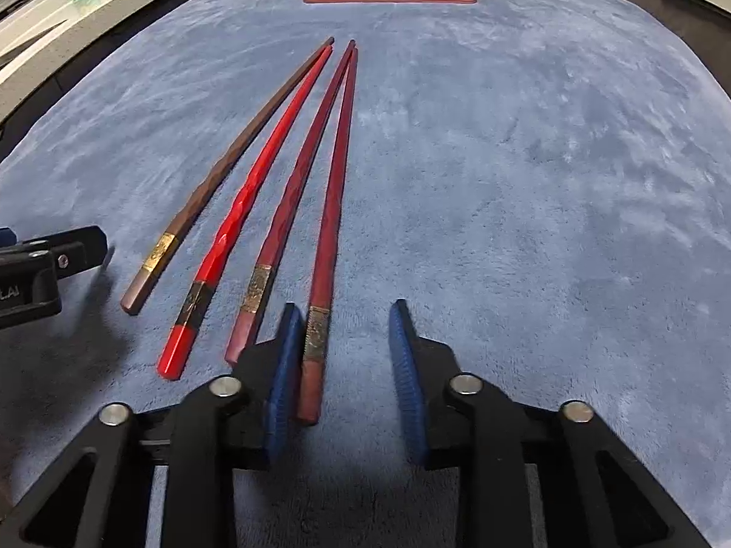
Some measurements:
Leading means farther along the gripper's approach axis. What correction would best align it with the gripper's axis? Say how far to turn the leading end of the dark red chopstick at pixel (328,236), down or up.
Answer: turn it 36 deg down
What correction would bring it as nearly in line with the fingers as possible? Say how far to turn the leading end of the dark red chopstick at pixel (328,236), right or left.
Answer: turn it 5 deg left
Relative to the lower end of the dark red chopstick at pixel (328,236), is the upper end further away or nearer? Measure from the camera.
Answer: further away
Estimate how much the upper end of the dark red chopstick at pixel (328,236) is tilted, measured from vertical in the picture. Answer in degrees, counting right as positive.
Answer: 8
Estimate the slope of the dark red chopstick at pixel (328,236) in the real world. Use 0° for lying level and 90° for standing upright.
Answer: 0 deg
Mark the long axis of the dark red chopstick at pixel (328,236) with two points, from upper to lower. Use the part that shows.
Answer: (355,48) and (305,424)
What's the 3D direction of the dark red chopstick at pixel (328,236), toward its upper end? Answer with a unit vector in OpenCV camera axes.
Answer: [0.05, -0.85, 0.52]
